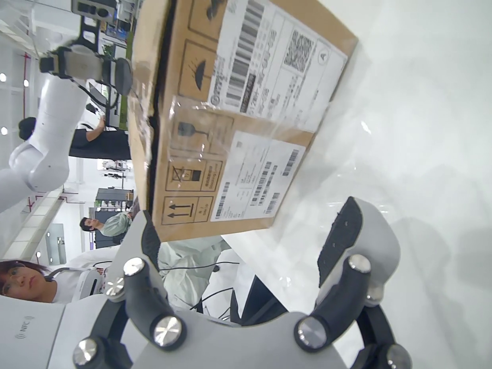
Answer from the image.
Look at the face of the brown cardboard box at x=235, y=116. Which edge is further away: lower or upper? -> lower
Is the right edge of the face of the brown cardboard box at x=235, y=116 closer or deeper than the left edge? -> deeper
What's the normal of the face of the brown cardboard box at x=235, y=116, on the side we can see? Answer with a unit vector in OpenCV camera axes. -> (0.47, 0.51, -0.72)
